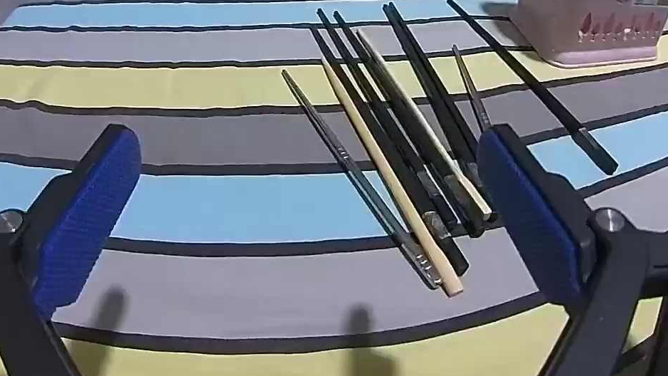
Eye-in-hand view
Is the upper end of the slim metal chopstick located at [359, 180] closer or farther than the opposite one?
Farther.
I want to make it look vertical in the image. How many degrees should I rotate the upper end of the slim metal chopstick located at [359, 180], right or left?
Turn it 36 degrees right.
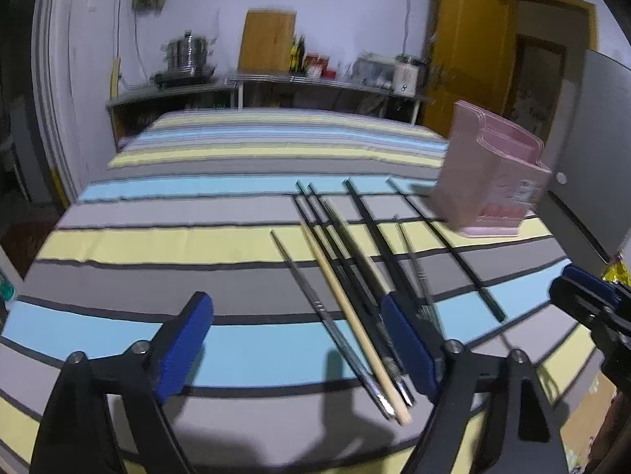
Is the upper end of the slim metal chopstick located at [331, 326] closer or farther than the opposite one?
Farther.
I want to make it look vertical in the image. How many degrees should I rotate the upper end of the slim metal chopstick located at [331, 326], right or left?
Turn it 33 degrees right.
